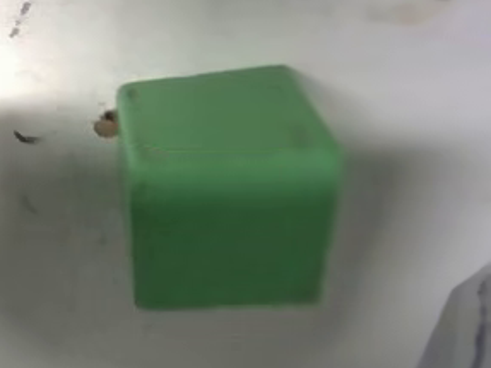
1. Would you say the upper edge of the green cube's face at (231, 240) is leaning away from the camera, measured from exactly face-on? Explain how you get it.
Normal (right, down, forward): x=0.23, y=0.51, z=-0.83
Result: no
